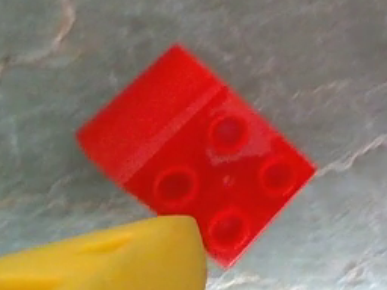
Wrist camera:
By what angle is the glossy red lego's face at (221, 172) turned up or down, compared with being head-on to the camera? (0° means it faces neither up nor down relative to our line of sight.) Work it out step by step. Normal (right, down, forward): [0.05, 0.00, -1.00]
Result: 2° down
